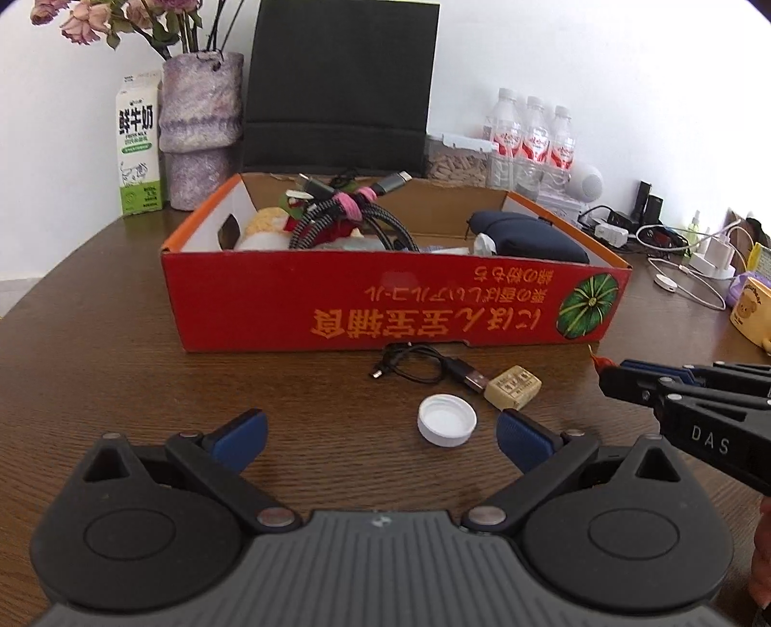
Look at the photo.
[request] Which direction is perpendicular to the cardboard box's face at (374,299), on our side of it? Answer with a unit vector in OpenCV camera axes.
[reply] x=0.17, y=0.58, z=-0.80
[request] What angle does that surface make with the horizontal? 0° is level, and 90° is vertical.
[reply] 87°.
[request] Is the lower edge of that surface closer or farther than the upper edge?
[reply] Farther.
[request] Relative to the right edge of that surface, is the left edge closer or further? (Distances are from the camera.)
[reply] Closer.
